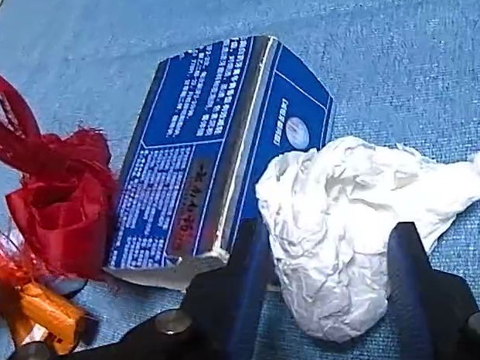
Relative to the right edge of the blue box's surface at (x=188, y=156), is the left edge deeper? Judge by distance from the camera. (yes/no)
Yes
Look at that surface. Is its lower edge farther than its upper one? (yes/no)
No
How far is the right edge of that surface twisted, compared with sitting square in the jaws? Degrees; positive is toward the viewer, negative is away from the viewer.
24
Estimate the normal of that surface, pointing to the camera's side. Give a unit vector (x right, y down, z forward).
[-0.54, -0.43, -0.72]
